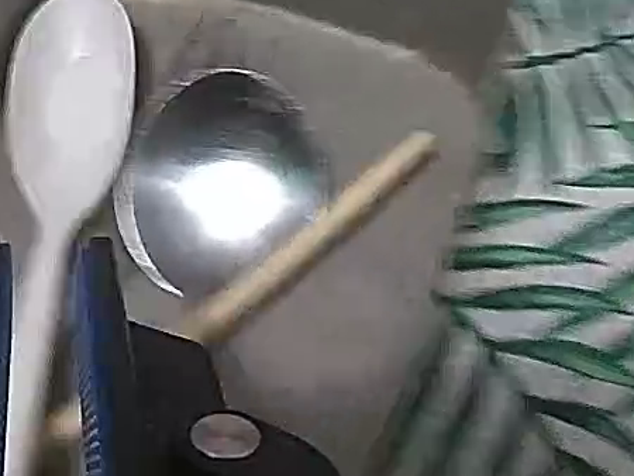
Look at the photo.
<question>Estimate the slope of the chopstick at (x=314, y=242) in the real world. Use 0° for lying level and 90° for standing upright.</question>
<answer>4°.</answer>
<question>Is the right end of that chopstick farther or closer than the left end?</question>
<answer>Farther.</answer>
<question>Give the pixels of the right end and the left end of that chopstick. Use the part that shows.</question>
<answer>(x=433, y=135) and (x=191, y=343)</answer>
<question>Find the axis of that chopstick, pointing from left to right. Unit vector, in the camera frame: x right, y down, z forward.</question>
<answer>(0.75, -0.63, 0.21)</answer>
